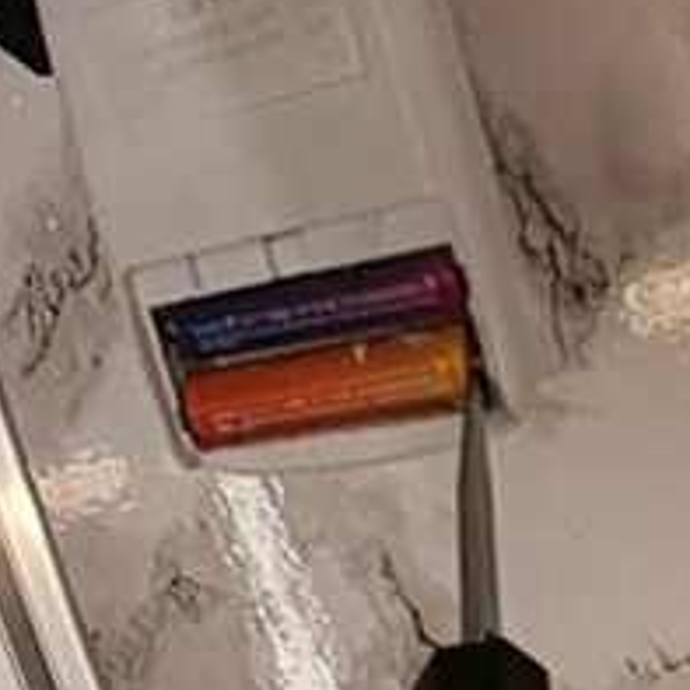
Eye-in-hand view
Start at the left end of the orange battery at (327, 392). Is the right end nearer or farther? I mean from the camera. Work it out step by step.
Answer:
Ends: right (471, 365); left (184, 417)
Axis, left to right (right, down, forward): [0.90, -0.18, -0.39]
Result: Nearer
